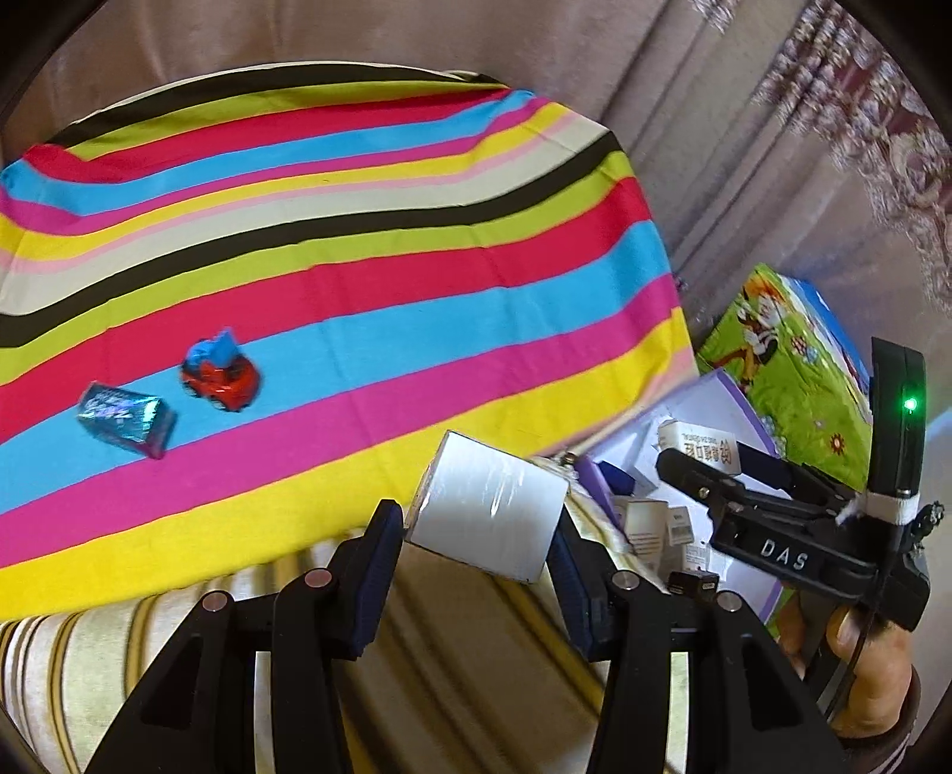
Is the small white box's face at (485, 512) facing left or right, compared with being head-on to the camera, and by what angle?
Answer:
Right by 14 degrees.
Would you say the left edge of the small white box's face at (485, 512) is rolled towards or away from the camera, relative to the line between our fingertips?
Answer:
Towards the camera.
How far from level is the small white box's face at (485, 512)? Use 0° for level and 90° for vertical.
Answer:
13 degrees.
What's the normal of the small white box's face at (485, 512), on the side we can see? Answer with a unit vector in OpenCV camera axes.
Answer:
[0.21, -0.38, -0.90]
